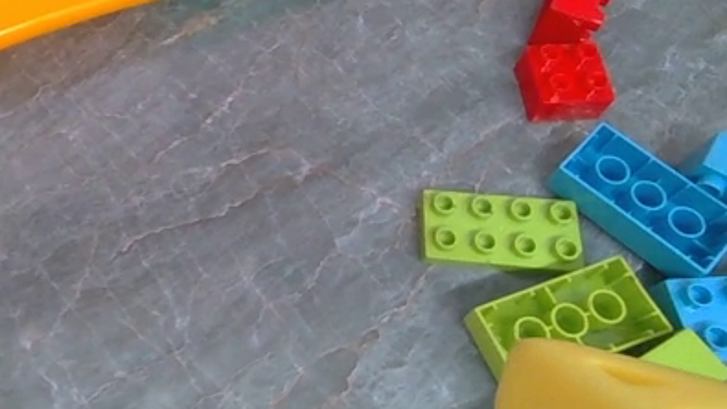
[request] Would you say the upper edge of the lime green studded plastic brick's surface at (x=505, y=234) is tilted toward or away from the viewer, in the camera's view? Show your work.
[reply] Normal (right, down, forward): (0.14, -0.36, -0.92)
Result: away
